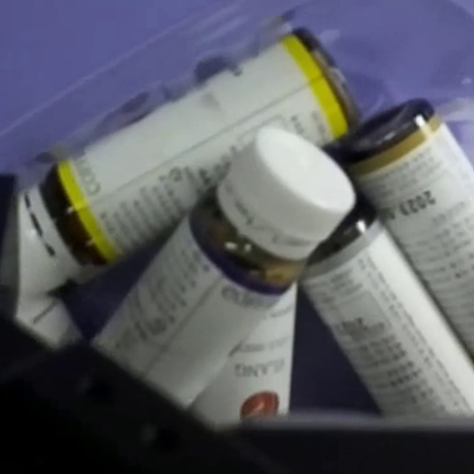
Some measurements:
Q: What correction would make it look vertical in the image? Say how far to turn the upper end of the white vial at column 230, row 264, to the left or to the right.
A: turn it left by 36°
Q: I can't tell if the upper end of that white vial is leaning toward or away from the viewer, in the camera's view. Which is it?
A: toward
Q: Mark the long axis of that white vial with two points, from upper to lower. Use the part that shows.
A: column 317, row 148 and column 143, row 383
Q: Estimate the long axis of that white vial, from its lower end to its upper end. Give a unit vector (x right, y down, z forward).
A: (0.54, -0.73, -0.42)
